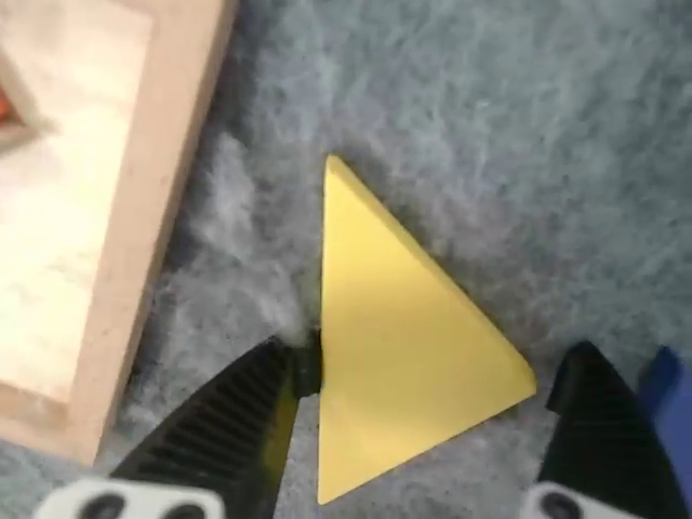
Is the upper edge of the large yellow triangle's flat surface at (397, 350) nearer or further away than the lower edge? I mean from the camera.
Nearer
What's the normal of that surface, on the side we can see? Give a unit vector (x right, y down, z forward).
x=-0.09, y=0.47, z=-0.88
